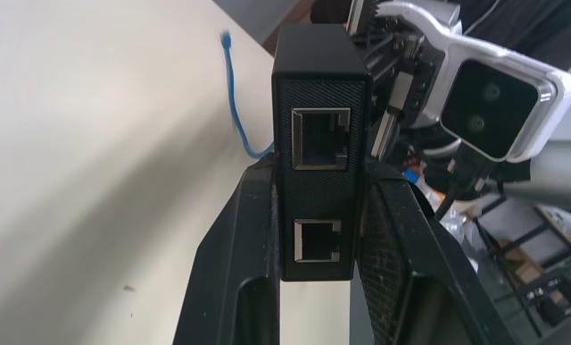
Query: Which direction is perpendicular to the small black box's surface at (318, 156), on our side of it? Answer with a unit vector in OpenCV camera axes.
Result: x=-0.08, y=0.35, z=-0.93
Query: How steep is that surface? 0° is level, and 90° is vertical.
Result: 79°
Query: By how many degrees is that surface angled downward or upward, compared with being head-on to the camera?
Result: Down by 18°
